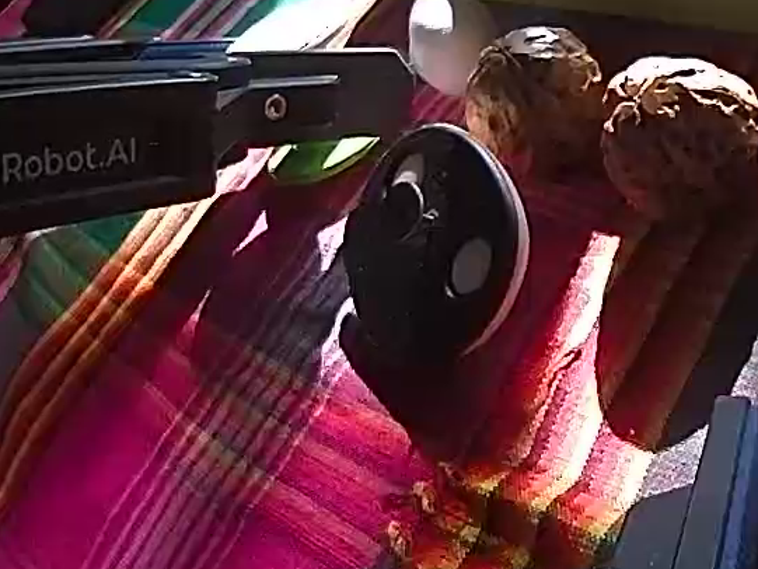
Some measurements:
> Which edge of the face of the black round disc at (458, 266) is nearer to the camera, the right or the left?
the right edge
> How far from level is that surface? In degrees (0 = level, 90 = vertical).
37°
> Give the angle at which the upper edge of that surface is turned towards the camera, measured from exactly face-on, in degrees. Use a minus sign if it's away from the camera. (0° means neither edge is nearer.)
0
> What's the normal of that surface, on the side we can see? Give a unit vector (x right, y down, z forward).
(-0.52, 0.02, -0.85)
